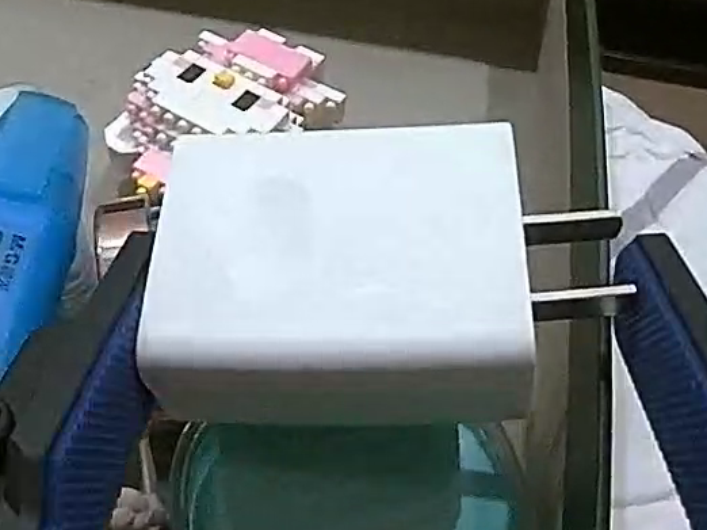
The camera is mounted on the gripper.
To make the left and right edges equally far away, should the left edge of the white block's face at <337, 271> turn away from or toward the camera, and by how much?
Turn it toward the camera by 5 deg.
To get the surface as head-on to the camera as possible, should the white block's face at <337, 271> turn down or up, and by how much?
Turn it down by 32 deg.
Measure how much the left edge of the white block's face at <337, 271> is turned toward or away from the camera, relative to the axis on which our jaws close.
Away from the camera by 2 deg.
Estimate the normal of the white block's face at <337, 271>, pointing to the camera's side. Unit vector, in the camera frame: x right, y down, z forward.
(-0.06, -0.53, -0.84)
